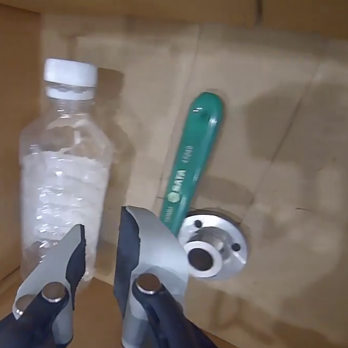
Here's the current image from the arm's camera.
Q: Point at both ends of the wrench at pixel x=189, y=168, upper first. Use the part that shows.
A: x=213, y=92 and x=167, y=233
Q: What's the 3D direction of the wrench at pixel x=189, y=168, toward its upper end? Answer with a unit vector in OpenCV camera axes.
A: [0.27, -0.93, -0.25]
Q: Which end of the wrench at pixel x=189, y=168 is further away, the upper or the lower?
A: Lower.
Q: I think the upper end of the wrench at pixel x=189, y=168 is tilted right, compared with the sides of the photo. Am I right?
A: Yes.
